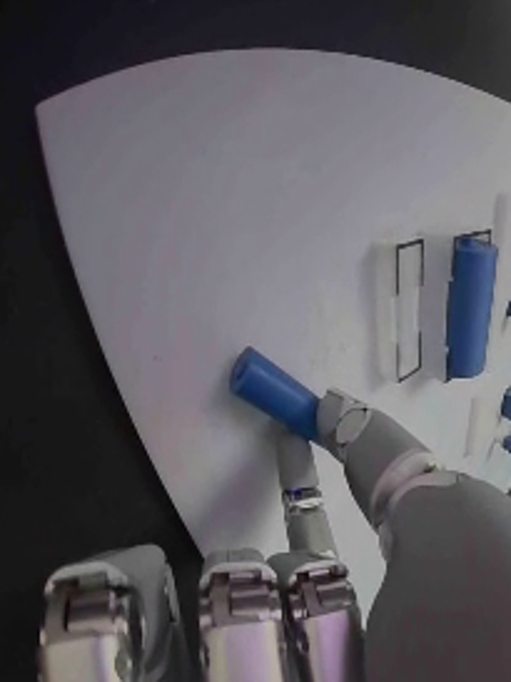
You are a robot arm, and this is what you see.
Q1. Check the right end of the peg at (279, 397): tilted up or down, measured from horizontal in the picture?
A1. down

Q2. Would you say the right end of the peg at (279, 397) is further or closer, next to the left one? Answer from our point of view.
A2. further

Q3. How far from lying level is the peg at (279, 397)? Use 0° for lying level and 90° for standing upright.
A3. 10 degrees

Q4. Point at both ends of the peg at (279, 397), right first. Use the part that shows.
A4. (325, 431) and (233, 364)

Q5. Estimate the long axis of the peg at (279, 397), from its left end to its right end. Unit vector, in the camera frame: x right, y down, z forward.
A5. x=0.80, y=0.51, z=0.32

